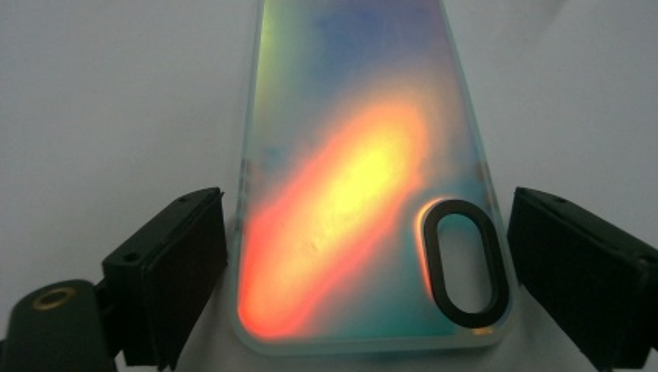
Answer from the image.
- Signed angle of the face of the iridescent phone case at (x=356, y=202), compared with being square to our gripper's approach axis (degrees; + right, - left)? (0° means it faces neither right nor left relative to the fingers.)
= 1
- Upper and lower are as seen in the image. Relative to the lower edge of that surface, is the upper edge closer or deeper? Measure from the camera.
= deeper
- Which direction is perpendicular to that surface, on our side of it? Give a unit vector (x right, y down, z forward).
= (0.01, -0.41, -0.91)
